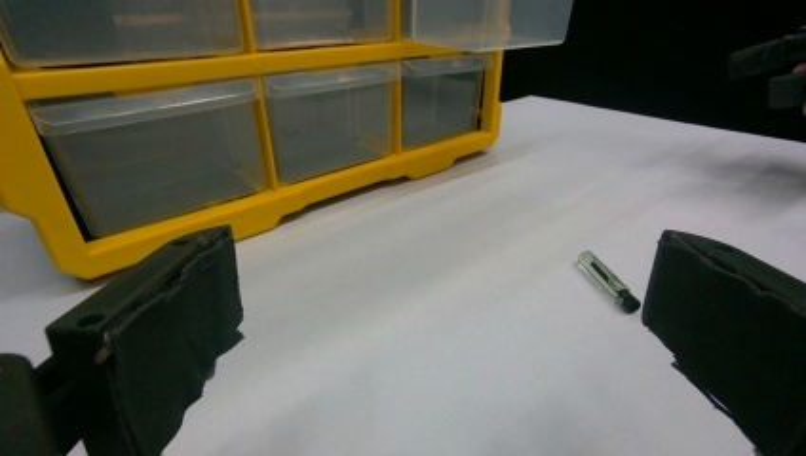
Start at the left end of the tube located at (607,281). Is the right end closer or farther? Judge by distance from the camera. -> Closer
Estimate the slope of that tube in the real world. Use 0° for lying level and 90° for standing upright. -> 1 deg
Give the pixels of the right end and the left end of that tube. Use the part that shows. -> (636,310) and (580,255)
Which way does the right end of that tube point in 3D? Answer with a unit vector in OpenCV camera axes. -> [0.16, 0.46, -0.87]
